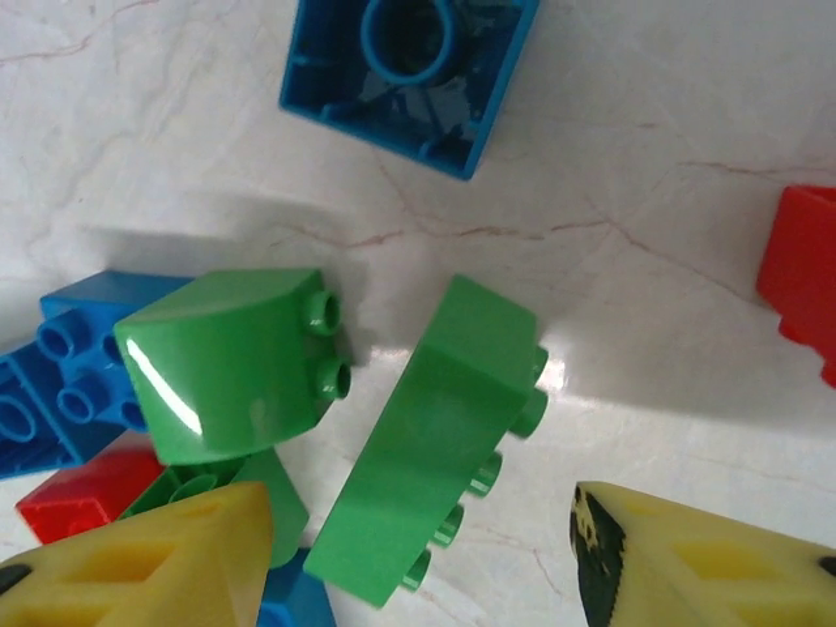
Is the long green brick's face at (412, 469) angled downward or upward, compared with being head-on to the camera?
Downward.
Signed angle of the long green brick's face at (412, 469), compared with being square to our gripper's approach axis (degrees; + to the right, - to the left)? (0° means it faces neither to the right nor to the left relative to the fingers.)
-13
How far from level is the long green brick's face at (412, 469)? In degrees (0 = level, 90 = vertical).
1°.
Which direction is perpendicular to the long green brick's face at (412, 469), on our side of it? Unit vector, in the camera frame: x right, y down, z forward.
(-0.22, 0.41, -0.88)
